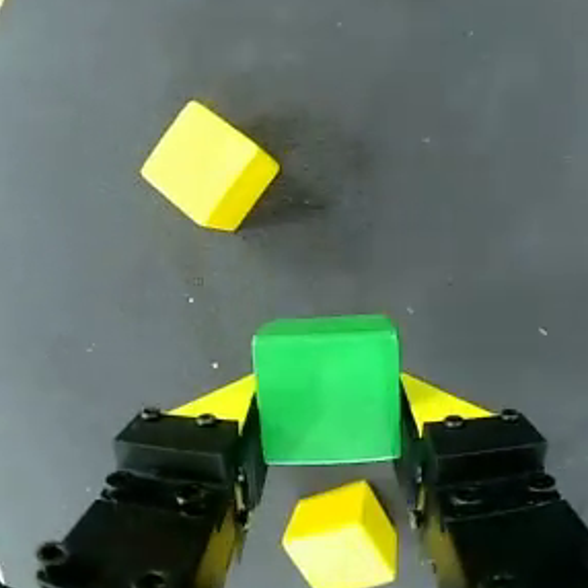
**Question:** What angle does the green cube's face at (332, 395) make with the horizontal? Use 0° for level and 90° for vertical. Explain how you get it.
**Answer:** Normal (right, down, forward): x=-0.12, y=0.14, z=-0.98
Up: x=-0.22, y=0.09, z=-0.97
Result: 6°

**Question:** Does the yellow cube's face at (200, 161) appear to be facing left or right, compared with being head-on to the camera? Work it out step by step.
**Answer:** Normal (right, down, forward): x=-0.21, y=0.10, z=-0.97
Result: left

